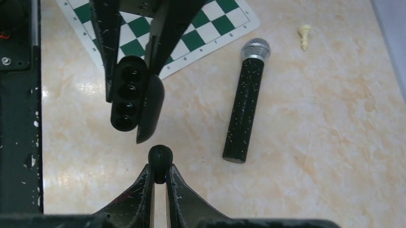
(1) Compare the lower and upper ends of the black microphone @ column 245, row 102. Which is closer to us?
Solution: Lower.
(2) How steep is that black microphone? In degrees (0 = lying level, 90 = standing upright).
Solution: 3°.
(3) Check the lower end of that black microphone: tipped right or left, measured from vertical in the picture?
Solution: Left.
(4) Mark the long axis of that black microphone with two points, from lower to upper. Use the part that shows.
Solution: column 231, row 162 and column 259, row 38
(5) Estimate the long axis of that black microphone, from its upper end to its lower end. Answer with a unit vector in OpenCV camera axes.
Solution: [-0.23, 0.92, -0.31]
